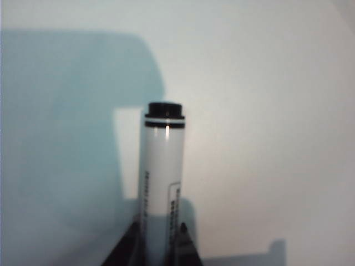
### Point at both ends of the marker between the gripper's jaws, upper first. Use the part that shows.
(164, 102) and (156, 265)

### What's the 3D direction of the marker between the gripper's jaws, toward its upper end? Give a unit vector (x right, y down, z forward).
(0.05, -0.99, -0.09)

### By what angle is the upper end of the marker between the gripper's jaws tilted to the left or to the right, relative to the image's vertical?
3 degrees right

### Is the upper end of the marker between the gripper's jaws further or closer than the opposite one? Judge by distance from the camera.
closer

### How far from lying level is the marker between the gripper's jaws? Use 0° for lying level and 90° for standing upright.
1 degree

